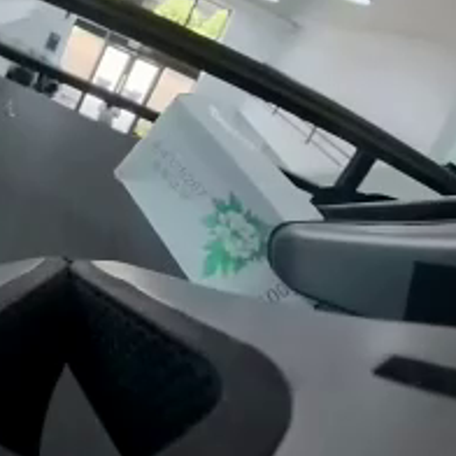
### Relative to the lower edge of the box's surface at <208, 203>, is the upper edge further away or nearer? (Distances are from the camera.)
Nearer.

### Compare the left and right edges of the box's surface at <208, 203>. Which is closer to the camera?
Right.

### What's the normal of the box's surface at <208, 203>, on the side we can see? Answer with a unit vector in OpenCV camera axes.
x=-0.46, y=0.25, z=-0.85

